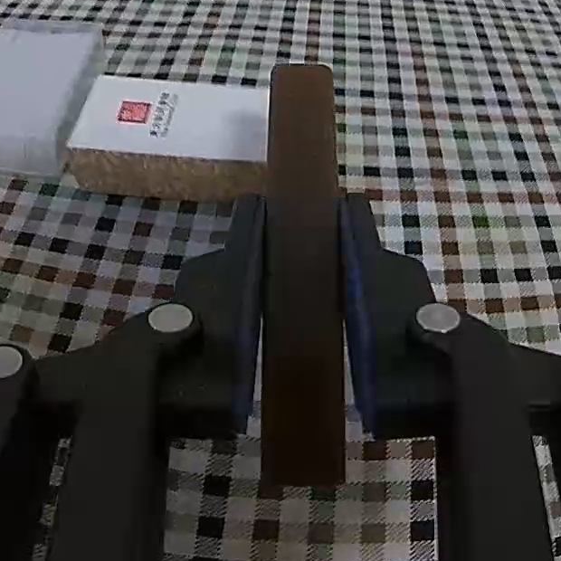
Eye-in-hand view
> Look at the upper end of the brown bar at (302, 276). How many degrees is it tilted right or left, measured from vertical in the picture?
0 degrees
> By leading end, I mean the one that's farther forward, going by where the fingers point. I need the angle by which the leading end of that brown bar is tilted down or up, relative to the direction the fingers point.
42 degrees up
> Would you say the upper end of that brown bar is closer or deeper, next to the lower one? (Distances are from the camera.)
deeper
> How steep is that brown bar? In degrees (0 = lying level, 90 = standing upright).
21 degrees
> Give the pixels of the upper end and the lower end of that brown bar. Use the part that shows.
(301, 65) and (302, 485)
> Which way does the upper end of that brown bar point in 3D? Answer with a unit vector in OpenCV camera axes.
(0.01, -0.98, 0.20)
